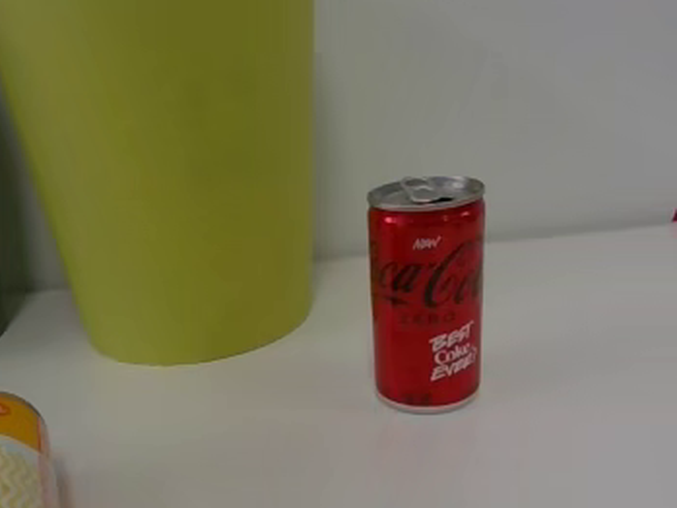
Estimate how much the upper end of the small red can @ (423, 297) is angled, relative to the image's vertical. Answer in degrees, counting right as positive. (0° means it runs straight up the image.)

-2

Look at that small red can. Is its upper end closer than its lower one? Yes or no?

yes

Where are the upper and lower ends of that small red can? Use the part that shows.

(419, 178) and (426, 411)

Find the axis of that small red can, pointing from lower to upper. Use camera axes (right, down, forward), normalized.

x=-0.10, y=-0.94, z=-0.31

